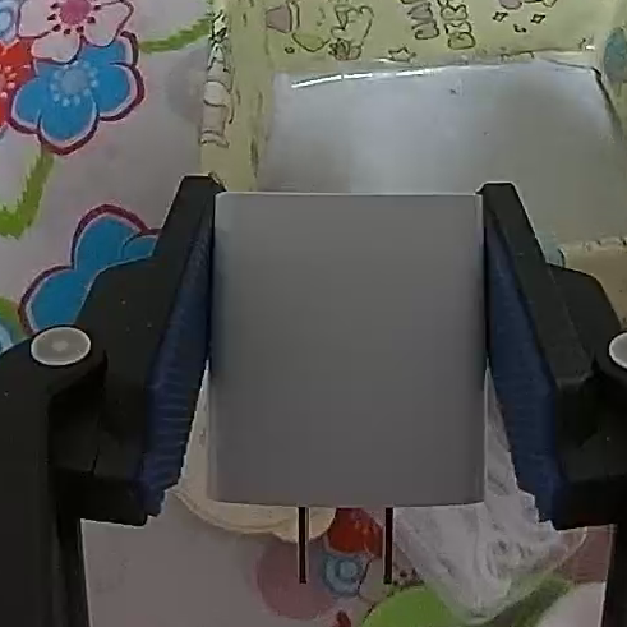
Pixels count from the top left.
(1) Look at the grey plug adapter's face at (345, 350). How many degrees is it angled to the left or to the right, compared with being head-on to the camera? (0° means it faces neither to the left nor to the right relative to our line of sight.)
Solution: to the left by 2 degrees
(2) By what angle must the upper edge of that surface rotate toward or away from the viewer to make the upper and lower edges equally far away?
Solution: turn it away from the viewer by 6 degrees
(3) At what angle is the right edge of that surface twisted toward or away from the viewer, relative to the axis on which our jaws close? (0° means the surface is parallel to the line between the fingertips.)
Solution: toward the viewer by 3 degrees
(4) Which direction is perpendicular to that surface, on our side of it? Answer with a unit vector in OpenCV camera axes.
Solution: [-0.07, 0.05, -1.00]
